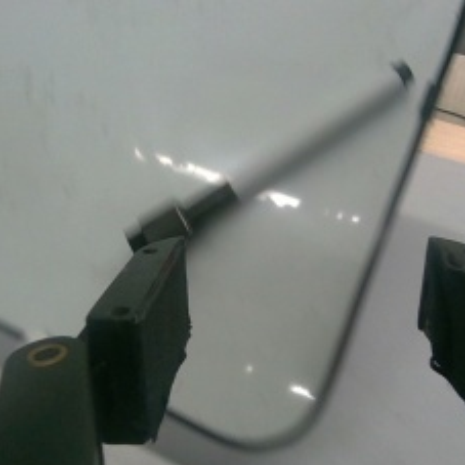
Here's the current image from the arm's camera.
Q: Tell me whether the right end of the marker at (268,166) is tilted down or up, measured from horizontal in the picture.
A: Up
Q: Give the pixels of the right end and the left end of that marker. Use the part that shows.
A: (412,74) and (134,252)
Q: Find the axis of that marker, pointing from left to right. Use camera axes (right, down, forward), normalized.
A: (0.84, -0.52, -0.16)
